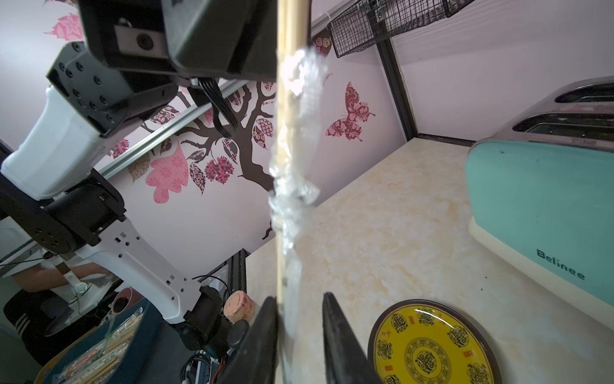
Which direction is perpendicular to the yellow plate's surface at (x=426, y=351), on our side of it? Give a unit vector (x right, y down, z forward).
(-0.47, -0.75, -0.46)
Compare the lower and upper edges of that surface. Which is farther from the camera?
upper
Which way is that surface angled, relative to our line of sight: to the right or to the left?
left
